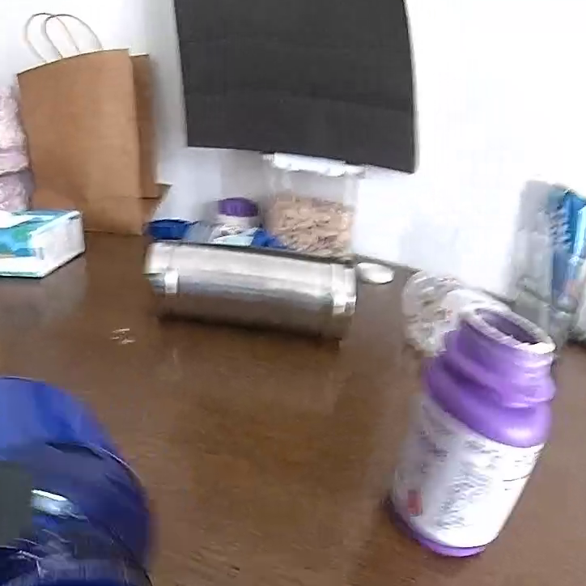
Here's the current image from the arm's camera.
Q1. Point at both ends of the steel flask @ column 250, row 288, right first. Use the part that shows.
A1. column 355, row 307 and column 144, row 275

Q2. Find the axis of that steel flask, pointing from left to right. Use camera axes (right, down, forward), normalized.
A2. (0.99, 0.14, -0.02)

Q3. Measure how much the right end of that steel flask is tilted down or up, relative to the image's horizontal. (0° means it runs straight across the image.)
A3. 9 degrees down.

